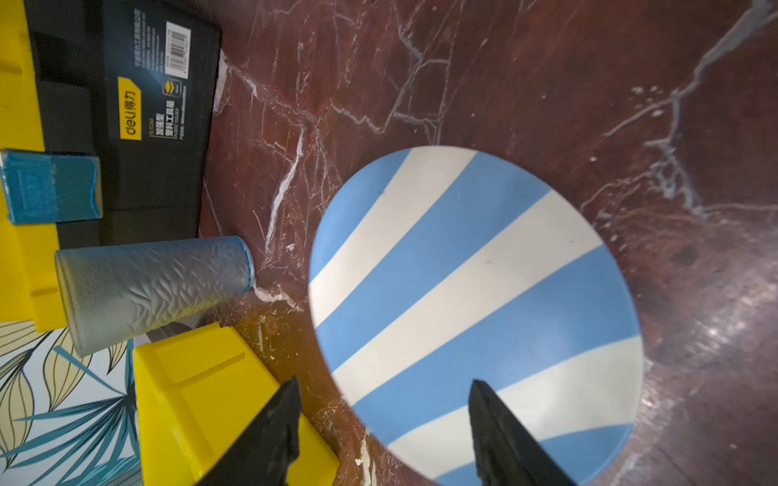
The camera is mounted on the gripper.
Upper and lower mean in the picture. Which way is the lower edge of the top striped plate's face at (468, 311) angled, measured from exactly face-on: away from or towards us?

away from us

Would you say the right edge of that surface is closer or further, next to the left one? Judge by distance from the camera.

closer

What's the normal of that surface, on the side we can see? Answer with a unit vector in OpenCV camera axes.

x=-0.58, y=0.17, z=-0.80

